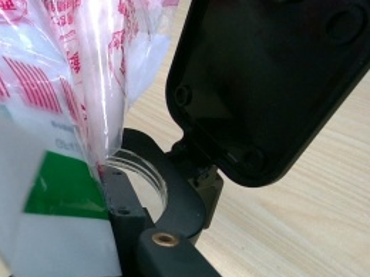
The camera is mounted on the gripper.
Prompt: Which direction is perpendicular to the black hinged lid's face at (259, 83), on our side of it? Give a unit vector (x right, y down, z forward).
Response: x=-0.80, y=0.13, z=-0.58

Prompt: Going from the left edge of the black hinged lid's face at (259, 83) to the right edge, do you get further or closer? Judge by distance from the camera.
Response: Closer

